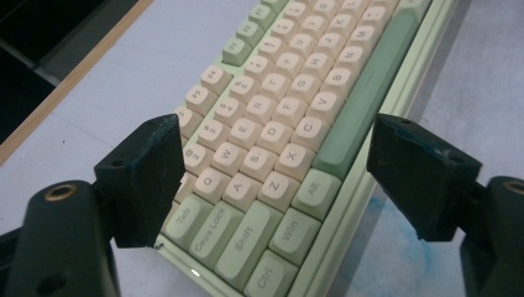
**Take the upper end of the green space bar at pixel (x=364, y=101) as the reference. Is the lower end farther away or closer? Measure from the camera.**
Closer.

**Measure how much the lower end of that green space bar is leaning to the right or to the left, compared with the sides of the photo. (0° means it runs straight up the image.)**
27° left.

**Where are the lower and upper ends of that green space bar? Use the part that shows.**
(x=326, y=174) and (x=409, y=13)

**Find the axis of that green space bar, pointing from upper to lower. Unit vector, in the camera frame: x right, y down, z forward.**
[-0.51, 0.82, -0.27]

